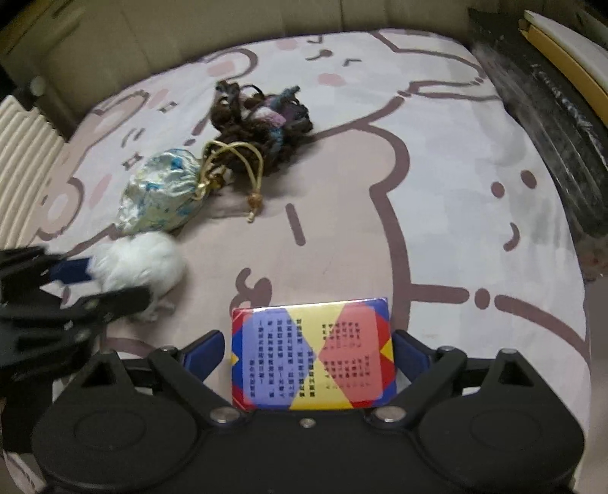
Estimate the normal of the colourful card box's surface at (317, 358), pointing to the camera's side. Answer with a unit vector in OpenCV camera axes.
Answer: x=-0.04, y=-0.46, z=-0.88
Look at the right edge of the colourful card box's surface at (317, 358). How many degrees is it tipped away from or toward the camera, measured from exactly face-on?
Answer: 0 deg
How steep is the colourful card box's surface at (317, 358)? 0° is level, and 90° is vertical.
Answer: 7 deg
